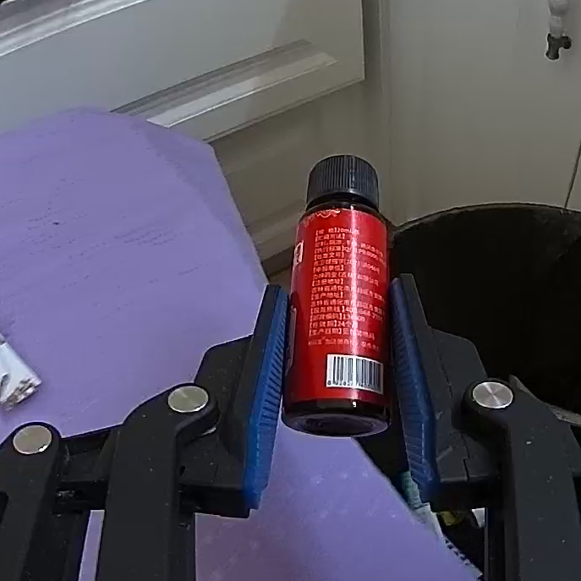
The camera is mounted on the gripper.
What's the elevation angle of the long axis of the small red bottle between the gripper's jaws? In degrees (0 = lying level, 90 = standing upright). 8 degrees
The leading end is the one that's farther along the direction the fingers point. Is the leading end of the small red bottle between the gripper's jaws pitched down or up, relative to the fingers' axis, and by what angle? Up by 31 degrees
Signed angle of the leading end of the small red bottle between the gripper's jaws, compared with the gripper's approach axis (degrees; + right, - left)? 4
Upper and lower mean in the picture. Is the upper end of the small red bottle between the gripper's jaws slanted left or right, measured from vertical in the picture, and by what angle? Right by 3 degrees
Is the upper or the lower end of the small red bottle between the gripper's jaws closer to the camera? The lower end
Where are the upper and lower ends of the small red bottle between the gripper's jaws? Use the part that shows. [346, 155] and [330, 436]
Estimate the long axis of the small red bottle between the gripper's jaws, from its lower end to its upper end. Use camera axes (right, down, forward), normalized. x=0.11, y=-0.86, z=0.50
